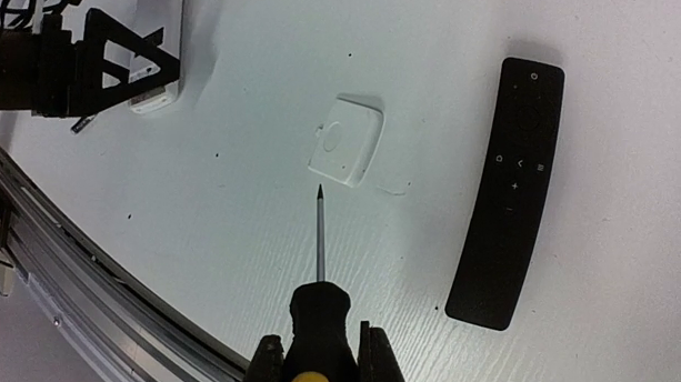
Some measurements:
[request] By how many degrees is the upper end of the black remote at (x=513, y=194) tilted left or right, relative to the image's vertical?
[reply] Right by 14°.
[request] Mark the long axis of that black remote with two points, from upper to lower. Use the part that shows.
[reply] (x=537, y=61) and (x=473, y=323)
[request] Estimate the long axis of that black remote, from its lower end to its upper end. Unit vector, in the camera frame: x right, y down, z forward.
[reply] x=0.26, y=-0.96, z=-0.04
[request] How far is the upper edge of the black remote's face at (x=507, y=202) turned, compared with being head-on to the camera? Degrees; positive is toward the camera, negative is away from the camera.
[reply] -2
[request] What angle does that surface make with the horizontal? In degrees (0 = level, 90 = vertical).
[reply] 4°.
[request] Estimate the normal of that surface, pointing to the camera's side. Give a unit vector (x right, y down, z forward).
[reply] x=-0.39, y=-0.07, z=-0.92
